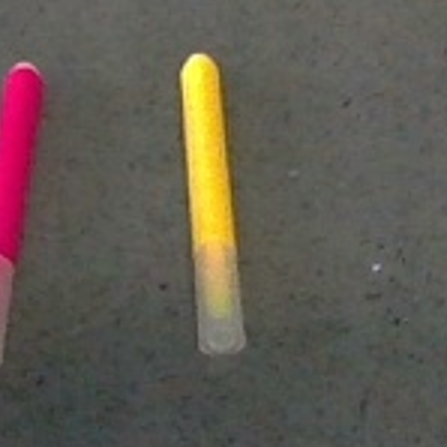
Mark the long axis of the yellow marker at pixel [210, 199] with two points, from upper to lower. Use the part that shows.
[198, 54] and [222, 353]
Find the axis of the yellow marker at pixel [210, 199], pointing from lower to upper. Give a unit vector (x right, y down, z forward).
(-0.08, -0.80, 0.60)
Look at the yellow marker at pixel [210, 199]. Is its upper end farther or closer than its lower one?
farther
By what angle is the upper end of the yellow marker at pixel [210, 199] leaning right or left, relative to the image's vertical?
left by 5 deg
